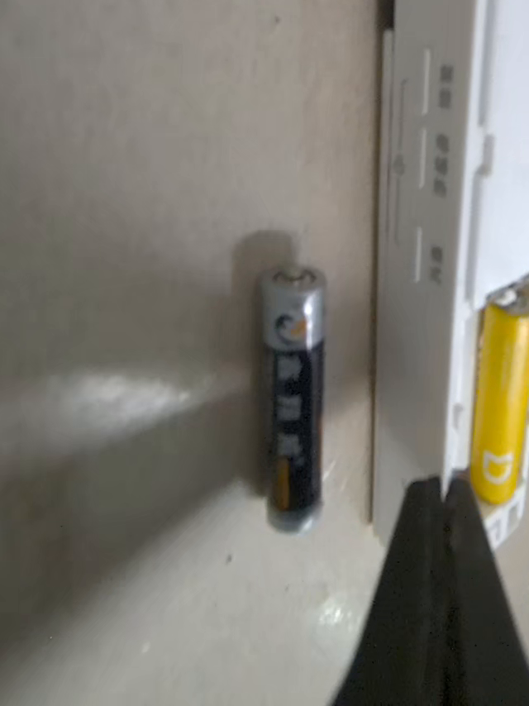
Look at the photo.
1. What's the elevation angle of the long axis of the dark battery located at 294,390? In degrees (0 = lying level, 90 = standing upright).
1°
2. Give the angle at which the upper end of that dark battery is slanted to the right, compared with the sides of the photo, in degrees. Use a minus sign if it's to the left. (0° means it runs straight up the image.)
2
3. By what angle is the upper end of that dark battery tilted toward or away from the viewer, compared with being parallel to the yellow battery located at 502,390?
2° toward the viewer
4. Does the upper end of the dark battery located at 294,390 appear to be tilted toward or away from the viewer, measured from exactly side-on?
Toward the viewer
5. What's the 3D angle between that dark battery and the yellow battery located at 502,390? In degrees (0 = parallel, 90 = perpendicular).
3°
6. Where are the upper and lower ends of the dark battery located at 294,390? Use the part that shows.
298,265 and 290,532
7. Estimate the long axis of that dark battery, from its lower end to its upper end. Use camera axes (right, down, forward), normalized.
(-0.02, -0.86, -0.51)
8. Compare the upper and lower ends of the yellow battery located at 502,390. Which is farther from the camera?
The lower end
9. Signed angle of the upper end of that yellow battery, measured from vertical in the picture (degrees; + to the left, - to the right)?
-5
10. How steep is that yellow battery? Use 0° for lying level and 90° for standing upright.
2°
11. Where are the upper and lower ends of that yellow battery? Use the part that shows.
512,279 and 491,515
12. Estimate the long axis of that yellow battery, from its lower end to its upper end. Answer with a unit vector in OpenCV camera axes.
(-0.06, -0.87, -0.48)
